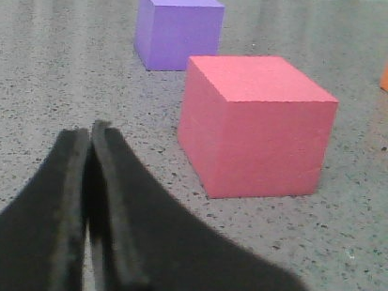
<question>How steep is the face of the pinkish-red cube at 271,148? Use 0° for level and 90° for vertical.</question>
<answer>90 deg</answer>
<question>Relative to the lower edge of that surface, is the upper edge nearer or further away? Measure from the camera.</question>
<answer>Nearer</answer>
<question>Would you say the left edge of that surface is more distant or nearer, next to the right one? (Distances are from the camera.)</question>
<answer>Nearer</answer>
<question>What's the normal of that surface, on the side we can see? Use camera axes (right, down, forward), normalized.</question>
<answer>(0.28, 0.55, -0.79)</answer>
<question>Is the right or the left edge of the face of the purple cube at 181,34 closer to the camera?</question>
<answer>Left</answer>
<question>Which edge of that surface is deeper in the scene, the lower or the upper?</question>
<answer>Lower</answer>
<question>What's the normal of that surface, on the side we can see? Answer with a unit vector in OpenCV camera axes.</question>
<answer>(0.27, 0.56, -0.79)</answer>
